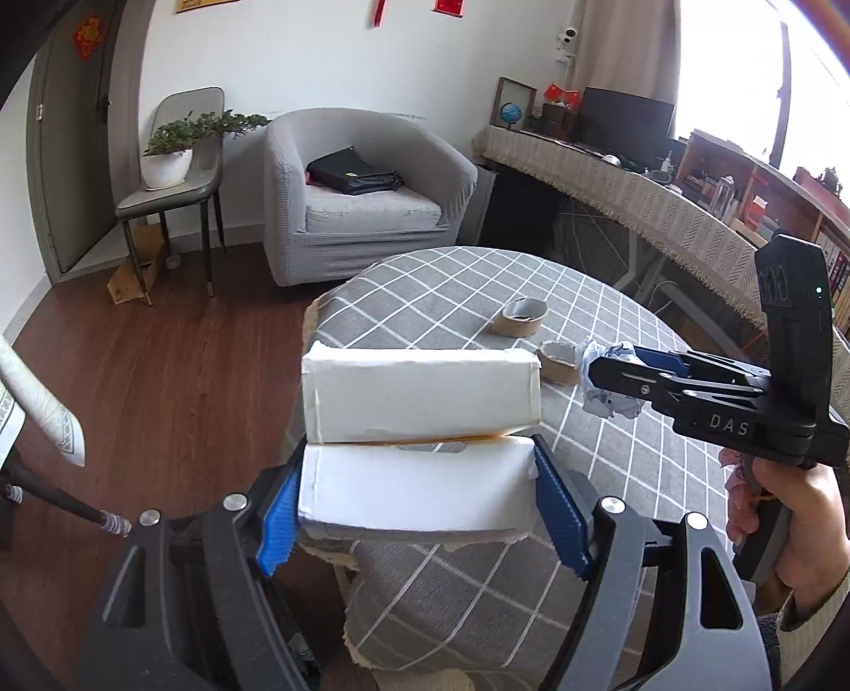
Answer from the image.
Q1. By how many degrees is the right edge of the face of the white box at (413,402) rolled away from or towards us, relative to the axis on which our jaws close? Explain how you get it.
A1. Normal (right, down, forward): [0.12, -0.09, -0.99]
Line between the fingertips: [1.00, 0.01, 0.02]
Result: away by 6 degrees

